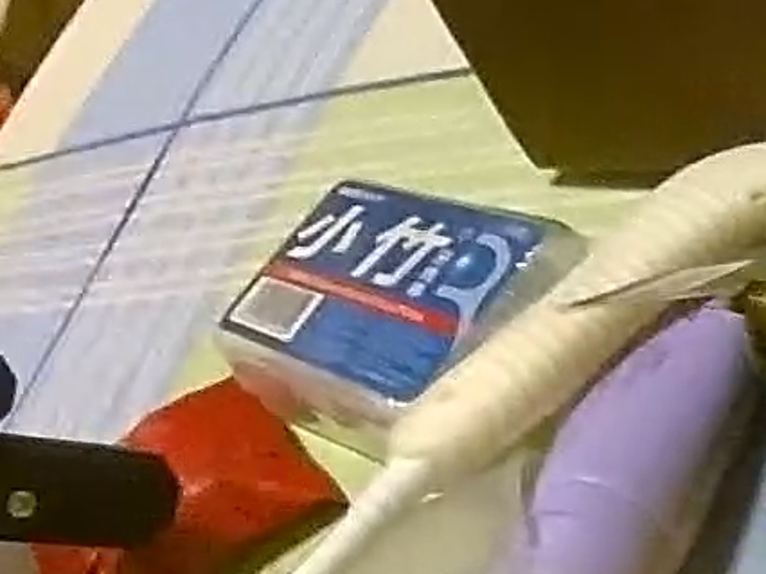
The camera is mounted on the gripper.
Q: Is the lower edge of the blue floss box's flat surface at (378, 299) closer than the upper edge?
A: yes
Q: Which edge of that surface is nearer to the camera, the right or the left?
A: the right edge
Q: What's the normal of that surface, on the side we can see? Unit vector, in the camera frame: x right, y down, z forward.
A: [-0.50, -0.64, -0.59]
